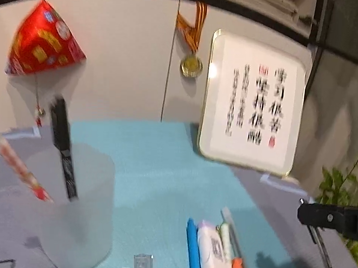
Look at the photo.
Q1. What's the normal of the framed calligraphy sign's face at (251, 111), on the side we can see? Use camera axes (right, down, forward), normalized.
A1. [0.09, 0.00, -1.00]

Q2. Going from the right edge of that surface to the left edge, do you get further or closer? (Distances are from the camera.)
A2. closer

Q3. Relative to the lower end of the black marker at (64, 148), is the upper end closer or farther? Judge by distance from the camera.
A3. closer

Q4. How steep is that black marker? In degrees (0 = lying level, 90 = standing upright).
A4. 70 degrees

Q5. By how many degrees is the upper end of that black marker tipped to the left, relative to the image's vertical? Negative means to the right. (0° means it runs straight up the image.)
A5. 10

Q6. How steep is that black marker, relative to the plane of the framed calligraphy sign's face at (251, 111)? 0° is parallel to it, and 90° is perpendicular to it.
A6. 8 degrees

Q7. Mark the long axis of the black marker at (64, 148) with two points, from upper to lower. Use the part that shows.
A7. (56, 96) and (74, 199)

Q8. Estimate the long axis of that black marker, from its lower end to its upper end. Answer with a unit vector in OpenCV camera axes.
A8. [-0.02, -0.99, -0.15]

